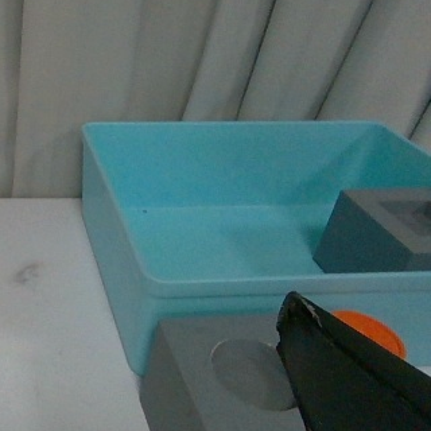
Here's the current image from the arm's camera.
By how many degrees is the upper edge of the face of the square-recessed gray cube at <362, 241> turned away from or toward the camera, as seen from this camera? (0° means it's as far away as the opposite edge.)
7° toward

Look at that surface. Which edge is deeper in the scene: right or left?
Left

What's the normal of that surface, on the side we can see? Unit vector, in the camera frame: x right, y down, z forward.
x=-0.90, y=0.06, z=-0.44

